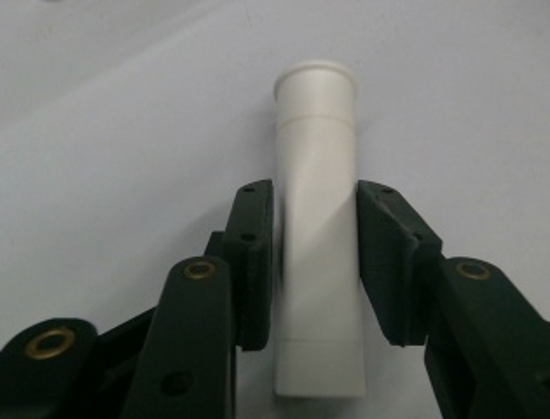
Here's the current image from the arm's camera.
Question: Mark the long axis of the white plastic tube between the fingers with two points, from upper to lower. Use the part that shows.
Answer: (313, 61) and (321, 397)

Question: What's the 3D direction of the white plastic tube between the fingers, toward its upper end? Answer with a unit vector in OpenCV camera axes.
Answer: [0.01, -0.96, 0.27]

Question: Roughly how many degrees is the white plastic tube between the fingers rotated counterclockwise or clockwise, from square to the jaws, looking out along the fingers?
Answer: 0°

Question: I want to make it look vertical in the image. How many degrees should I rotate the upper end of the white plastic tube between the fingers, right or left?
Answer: Turn it 1° right

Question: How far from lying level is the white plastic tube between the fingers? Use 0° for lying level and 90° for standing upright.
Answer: 6°

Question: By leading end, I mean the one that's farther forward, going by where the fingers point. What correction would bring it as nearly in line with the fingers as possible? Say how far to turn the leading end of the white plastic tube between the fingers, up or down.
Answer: Turn it 57° down

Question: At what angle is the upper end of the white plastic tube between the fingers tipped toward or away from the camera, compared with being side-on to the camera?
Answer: 15° away

